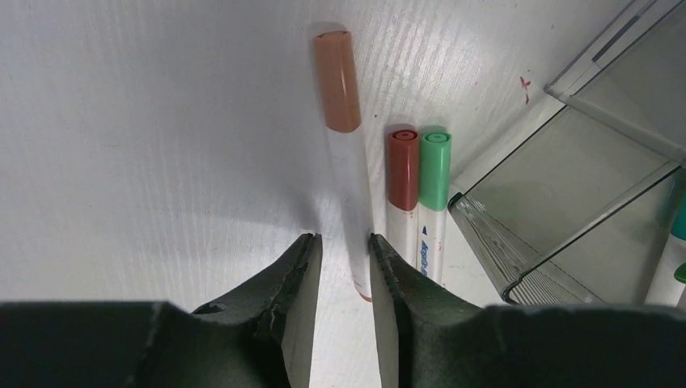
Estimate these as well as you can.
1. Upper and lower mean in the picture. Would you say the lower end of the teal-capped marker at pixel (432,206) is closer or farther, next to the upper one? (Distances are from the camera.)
Farther.
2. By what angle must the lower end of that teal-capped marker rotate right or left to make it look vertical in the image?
Turn it 3 degrees right.
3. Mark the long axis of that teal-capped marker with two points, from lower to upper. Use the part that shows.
(429,281) and (435,132)
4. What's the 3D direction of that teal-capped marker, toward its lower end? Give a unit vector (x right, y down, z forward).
(0.11, 0.81, 0.57)
